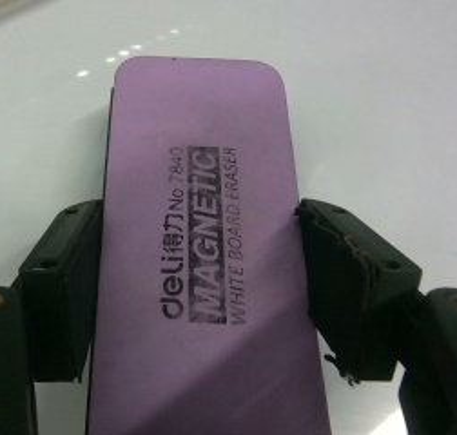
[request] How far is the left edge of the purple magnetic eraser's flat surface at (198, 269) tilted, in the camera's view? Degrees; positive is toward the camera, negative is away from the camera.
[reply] 7
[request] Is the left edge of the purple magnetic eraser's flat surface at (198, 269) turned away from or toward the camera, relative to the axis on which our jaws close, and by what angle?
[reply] Toward by 2°.
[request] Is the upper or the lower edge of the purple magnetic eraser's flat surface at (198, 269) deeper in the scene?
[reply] Upper.
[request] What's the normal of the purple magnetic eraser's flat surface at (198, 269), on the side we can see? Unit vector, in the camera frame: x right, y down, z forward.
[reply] (0.19, -0.37, -0.91)
